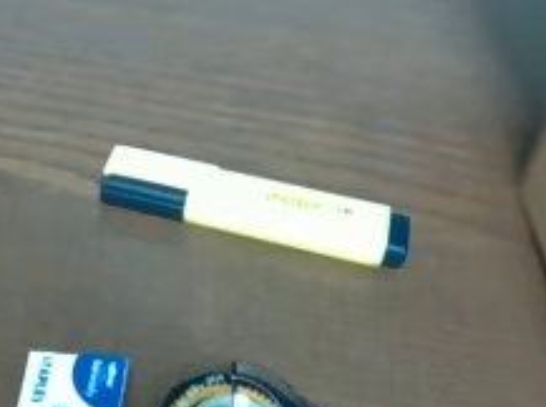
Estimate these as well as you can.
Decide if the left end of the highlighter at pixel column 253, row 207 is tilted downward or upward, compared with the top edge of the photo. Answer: Up.
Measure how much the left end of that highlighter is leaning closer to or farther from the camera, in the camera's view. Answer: 1° farther.
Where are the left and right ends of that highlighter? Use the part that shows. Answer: column 103, row 171 and column 409, row 243
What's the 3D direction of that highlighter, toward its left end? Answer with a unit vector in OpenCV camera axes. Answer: (-0.97, -0.23, 0.00)
